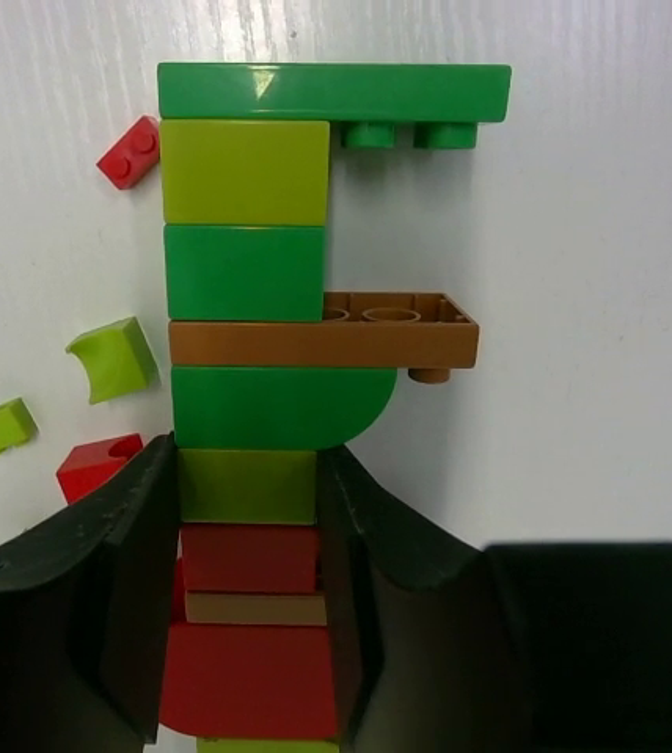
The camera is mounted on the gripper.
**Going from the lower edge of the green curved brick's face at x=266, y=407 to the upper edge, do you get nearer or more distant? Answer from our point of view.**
nearer

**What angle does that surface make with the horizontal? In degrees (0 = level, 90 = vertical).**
4°

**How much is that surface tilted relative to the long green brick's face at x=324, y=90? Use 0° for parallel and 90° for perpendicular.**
5°

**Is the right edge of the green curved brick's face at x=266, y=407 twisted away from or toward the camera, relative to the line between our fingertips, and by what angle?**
3° toward

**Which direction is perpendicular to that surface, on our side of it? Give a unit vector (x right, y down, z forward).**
[0.04, 0.39, -0.92]

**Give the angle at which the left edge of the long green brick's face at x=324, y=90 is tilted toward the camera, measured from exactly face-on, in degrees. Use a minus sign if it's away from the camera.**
2

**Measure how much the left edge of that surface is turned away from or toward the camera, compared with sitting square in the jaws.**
2° away

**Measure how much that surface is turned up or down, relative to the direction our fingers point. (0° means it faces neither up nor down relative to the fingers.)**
32° up

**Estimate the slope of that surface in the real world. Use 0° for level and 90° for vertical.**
1°

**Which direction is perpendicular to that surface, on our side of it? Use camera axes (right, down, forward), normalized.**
[0.05, 0.31, -0.95]

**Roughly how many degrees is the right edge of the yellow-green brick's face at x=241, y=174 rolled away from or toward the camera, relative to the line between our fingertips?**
4° toward

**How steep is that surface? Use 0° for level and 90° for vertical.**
2°

